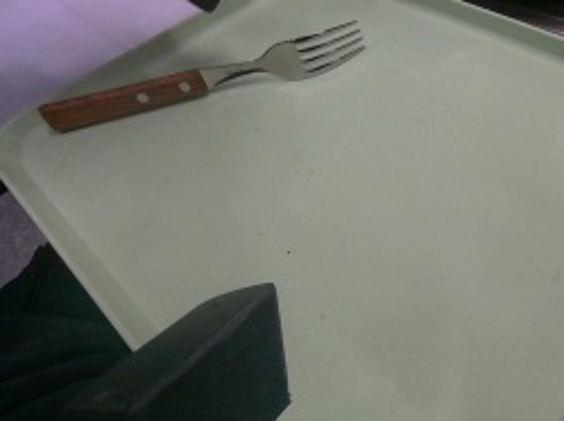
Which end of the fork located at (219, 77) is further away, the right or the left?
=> the left end
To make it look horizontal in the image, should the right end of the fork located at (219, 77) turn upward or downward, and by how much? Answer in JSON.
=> {"turn": "down", "degrees": 14}
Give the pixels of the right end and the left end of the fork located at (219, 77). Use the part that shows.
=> (361, 40) and (45, 121)
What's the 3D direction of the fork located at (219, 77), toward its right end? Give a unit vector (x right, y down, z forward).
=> x=0.93, y=-0.32, z=-0.16
